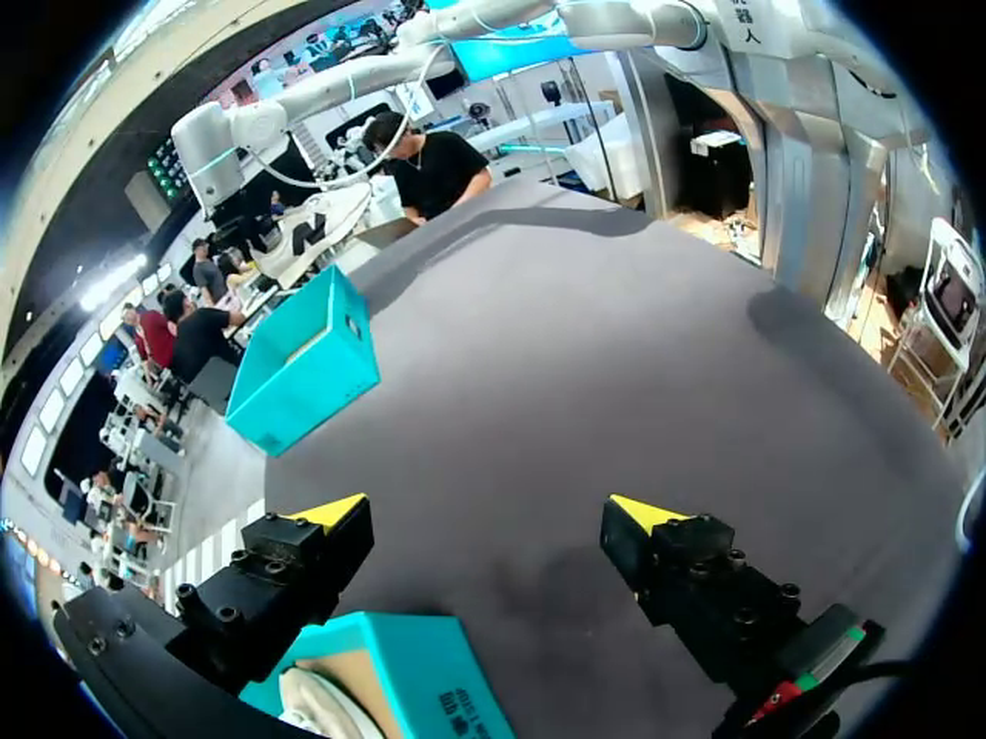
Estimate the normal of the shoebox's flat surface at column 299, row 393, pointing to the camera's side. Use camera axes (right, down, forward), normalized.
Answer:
(0.42, 0.59, -0.69)
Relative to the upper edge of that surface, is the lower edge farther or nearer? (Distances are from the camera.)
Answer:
farther
